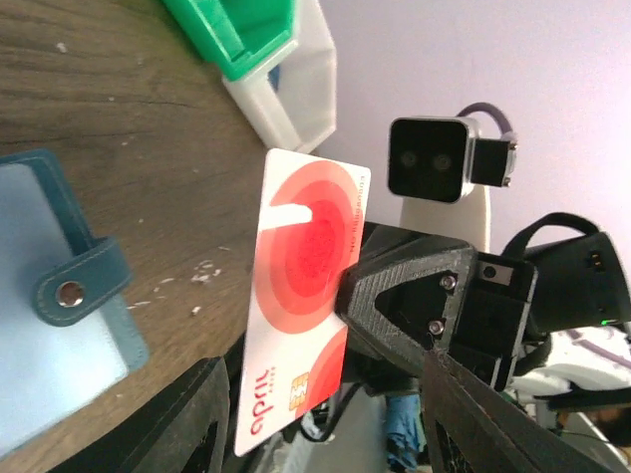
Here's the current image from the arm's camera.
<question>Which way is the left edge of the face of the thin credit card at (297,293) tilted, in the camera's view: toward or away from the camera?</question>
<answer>toward</answer>
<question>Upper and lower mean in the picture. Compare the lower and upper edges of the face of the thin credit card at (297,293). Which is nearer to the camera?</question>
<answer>upper</answer>
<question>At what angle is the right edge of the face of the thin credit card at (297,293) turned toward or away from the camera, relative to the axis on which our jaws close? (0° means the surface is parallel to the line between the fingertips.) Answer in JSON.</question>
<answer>{"direction": "away", "degrees": 54}</answer>
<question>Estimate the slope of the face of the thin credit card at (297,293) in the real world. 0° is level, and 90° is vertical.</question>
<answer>25°</answer>
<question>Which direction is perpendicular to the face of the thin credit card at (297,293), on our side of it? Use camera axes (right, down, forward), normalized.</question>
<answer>(0.80, 0.20, -0.56)</answer>
